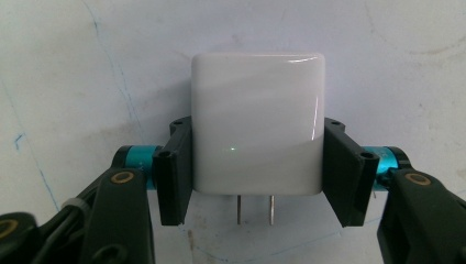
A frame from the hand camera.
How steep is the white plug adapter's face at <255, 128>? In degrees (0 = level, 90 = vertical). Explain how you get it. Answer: Normal (right, down, forward): x=-0.05, y=0.10, z=-0.99
Up: x=-0.05, y=0.06, z=-1.00
Result: 2°.
